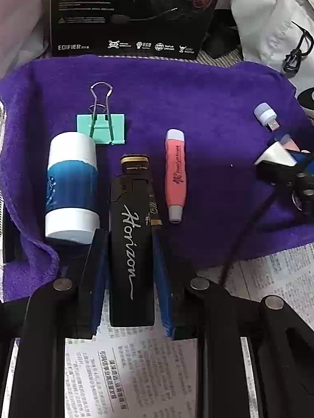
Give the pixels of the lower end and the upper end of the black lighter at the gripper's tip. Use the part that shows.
(131, 327) and (133, 154)
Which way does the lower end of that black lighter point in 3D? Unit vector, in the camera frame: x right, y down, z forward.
(0.03, 0.93, -0.35)
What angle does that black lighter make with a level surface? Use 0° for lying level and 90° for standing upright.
2 degrees
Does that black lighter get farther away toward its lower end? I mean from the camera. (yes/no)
no
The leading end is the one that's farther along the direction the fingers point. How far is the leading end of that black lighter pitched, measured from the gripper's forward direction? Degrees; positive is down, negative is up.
-46
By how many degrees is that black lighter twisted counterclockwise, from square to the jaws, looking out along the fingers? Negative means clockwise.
-2
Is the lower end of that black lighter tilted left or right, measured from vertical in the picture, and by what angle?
left by 1 degree
